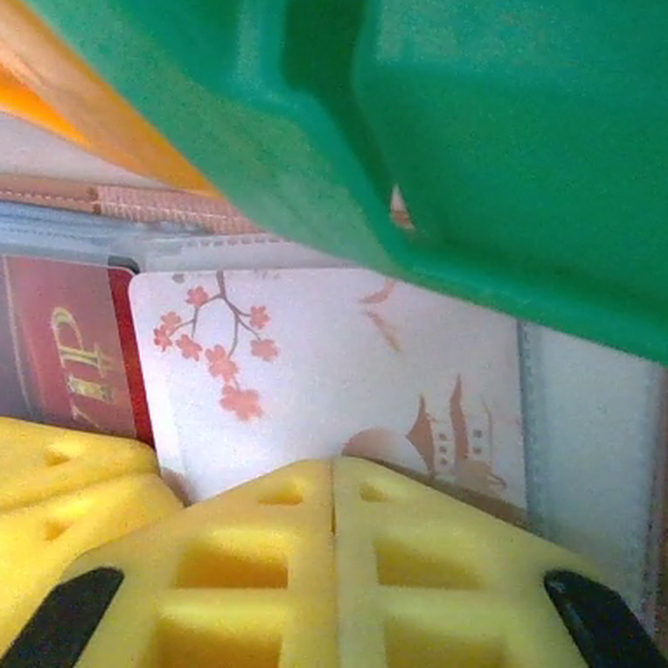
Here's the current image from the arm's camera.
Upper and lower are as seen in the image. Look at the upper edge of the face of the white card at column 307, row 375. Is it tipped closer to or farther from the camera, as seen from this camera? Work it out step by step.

Normal (right, down, forward): [-0.41, 0.30, -0.86]
Result: closer

